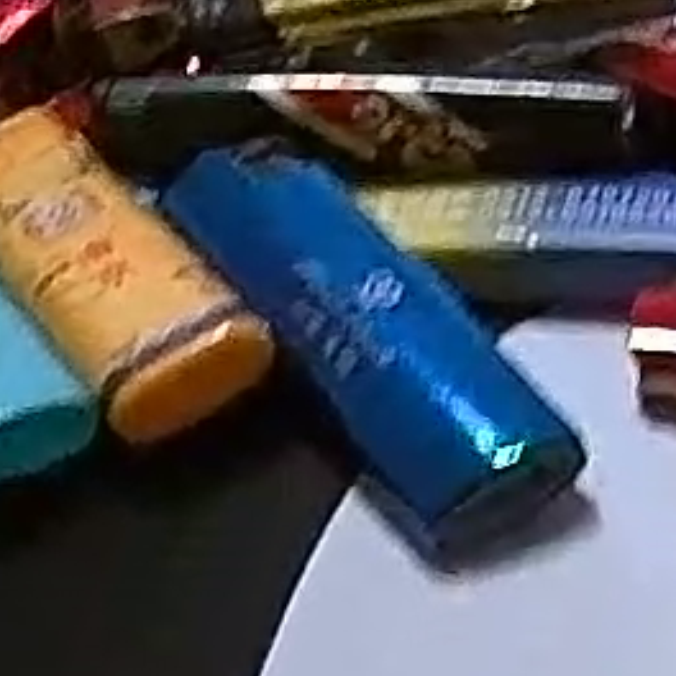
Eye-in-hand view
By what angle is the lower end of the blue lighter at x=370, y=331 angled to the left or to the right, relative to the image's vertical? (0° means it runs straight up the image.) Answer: 38° right
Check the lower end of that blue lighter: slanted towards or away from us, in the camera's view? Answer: Towards
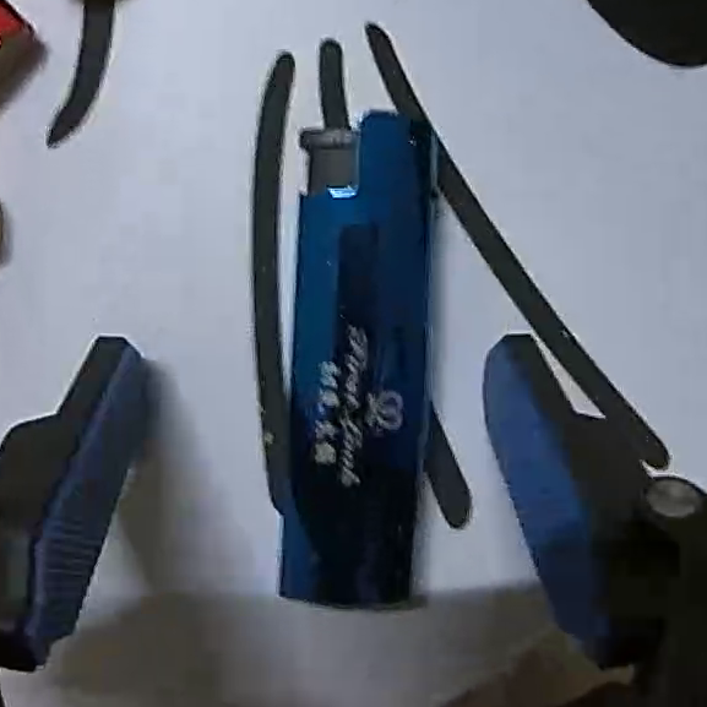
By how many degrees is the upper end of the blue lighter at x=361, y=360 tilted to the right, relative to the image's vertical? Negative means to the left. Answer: 3
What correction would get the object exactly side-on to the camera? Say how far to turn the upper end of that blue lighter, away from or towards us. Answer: Turn it 1° towards us
